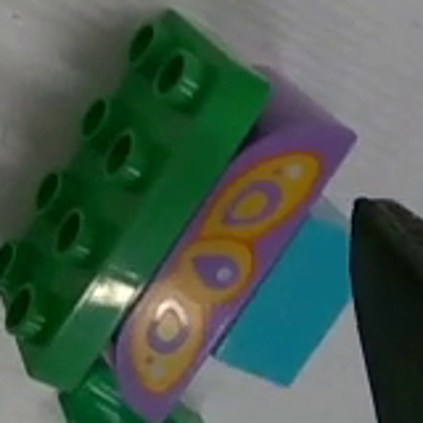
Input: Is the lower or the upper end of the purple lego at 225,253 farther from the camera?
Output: The lower end.
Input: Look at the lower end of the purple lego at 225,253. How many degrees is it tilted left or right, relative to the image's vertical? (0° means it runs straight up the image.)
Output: 35° left.
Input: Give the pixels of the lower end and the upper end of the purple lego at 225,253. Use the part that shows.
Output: 120,403 and 327,107
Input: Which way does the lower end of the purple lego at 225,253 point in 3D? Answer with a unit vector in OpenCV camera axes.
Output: (-0.56, 0.81, 0.17)
